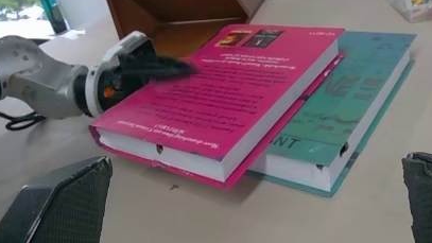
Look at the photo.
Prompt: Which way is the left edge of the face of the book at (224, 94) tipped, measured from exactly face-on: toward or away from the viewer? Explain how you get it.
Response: Normal (right, down, forward): [-0.22, -0.81, -0.55]
Result: Away

